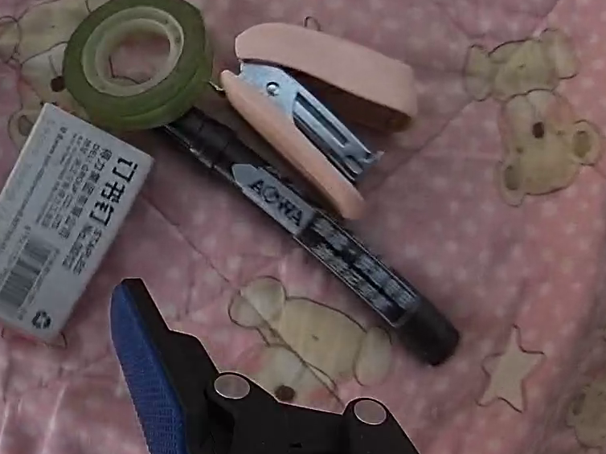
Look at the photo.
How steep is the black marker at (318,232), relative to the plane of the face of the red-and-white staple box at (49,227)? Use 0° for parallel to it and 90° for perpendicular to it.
14°

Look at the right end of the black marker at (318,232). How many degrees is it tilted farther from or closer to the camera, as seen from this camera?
Farther from the camera by 11°

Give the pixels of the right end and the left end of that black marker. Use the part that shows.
(447,360) and (174,113)

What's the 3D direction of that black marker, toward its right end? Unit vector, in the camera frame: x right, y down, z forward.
x=0.76, y=0.63, z=0.13

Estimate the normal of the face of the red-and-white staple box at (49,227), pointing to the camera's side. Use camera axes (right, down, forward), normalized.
x=0.37, y=0.13, z=-0.92

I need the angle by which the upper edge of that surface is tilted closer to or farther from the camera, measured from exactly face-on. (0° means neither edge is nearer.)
Closer to the camera by 7°

